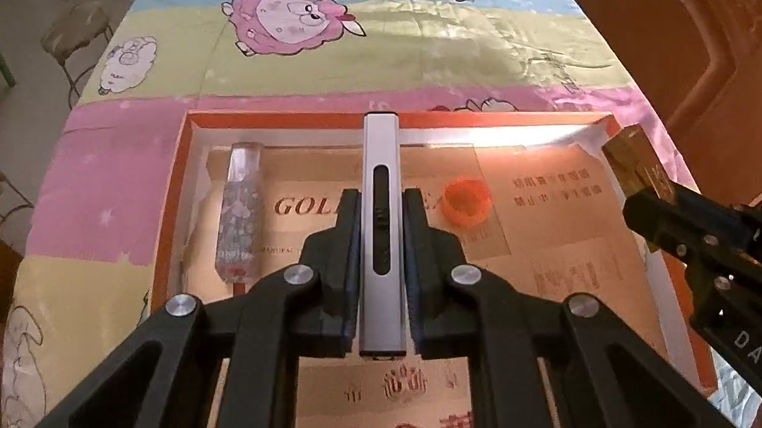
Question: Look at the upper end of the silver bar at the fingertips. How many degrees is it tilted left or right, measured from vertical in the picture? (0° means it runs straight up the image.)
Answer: 0 degrees.

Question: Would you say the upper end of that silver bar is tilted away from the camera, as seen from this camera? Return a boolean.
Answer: True

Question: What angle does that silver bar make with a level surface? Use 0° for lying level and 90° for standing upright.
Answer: 4 degrees.

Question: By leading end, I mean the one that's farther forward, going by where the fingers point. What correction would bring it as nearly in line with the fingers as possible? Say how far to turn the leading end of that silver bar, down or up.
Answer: Turn it 26 degrees down.

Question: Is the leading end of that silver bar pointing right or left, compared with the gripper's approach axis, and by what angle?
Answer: 0 degrees.

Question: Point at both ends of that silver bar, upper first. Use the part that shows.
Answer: (381, 113) and (382, 358)

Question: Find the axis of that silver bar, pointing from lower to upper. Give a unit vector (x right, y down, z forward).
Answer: x=0.00, y=-0.85, z=0.52

